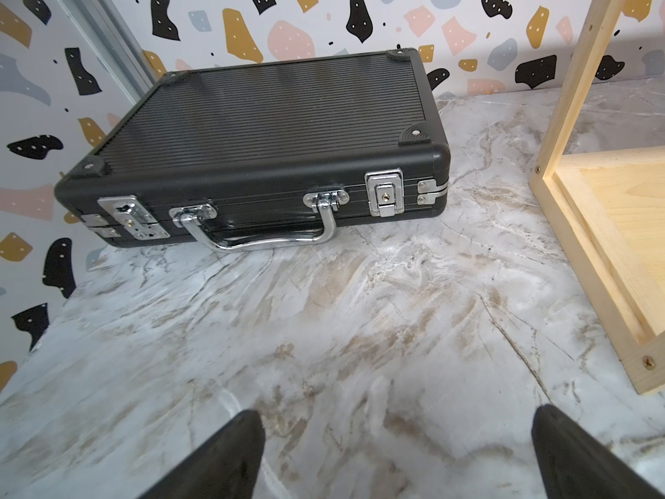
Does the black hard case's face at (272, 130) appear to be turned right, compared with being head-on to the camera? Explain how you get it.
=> Normal (right, down, forward): (-0.24, -0.63, -0.74)
Result: nope
